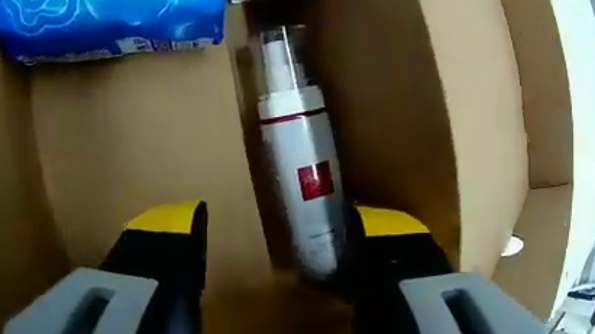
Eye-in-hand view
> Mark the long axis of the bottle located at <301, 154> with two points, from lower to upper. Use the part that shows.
<326, 279> and <273, 28>
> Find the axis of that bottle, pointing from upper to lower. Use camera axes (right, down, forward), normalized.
x=0.20, y=0.97, z=0.15
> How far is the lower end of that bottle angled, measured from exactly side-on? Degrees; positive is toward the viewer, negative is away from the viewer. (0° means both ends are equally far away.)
-8
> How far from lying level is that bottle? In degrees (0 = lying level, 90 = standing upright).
3°
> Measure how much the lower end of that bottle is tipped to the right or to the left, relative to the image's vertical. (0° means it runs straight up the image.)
12° right
